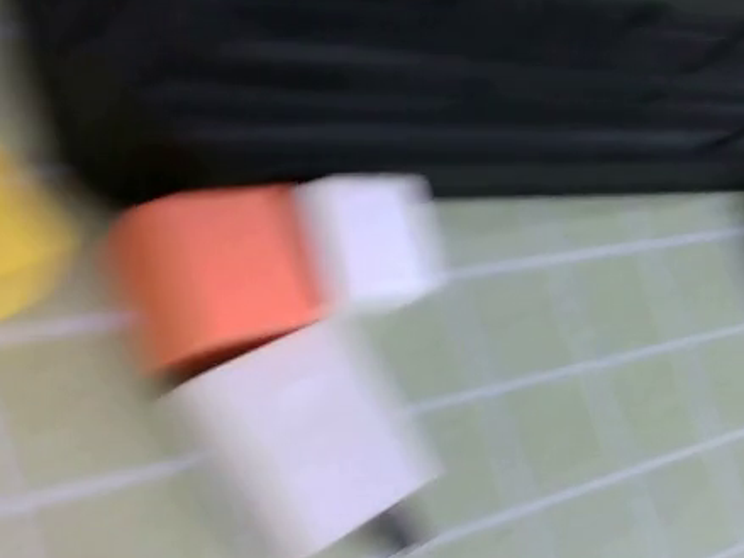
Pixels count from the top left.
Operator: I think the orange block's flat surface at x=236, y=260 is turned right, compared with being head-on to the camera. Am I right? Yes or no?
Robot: yes
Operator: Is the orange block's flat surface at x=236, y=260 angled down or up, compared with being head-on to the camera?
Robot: up
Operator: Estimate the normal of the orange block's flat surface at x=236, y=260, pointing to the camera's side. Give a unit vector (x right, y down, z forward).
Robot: x=0.50, y=-0.26, z=-0.82
